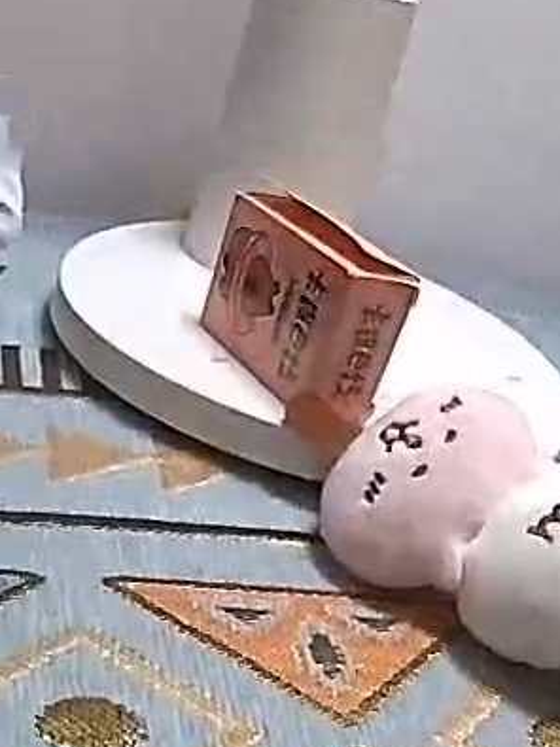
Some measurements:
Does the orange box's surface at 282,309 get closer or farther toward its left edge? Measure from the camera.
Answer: farther
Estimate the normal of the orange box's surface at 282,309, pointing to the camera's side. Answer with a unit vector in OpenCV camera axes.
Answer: x=-0.81, y=-0.05, z=-0.59
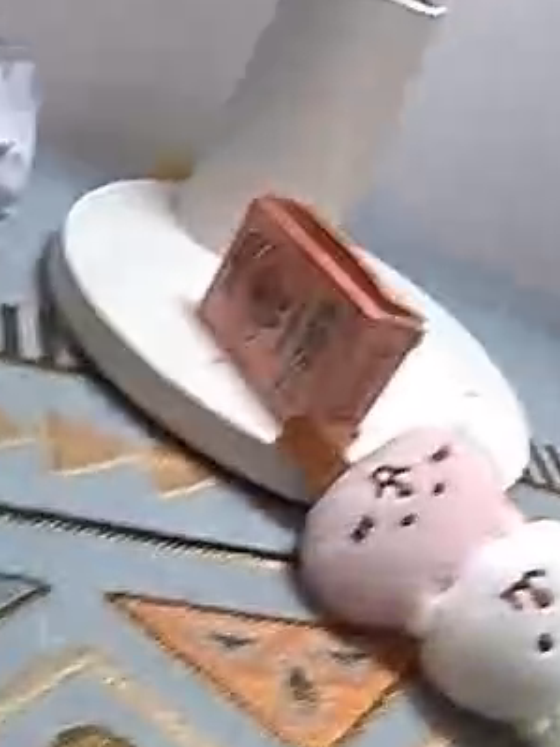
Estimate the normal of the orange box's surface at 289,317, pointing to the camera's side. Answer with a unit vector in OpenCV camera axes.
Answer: x=-0.73, y=-0.10, z=-0.68
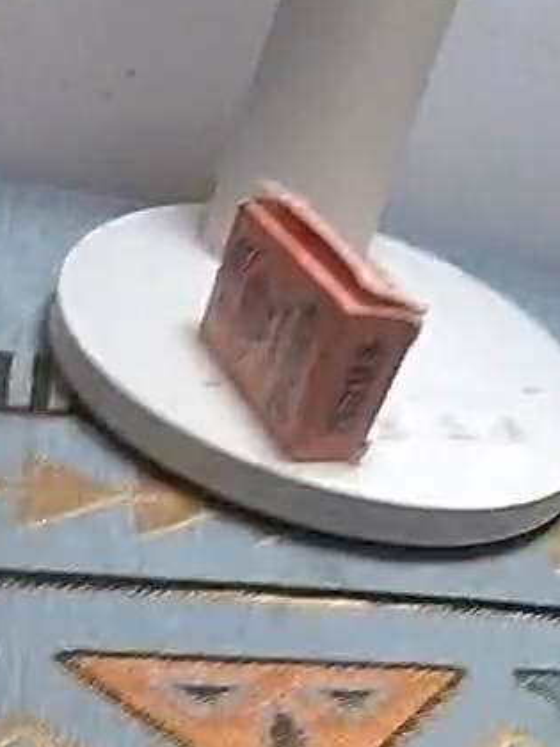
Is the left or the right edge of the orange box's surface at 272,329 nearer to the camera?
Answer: the right edge
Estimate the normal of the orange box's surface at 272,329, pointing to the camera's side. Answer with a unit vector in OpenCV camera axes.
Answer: x=-0.85, y=-0.03, z=-0.53
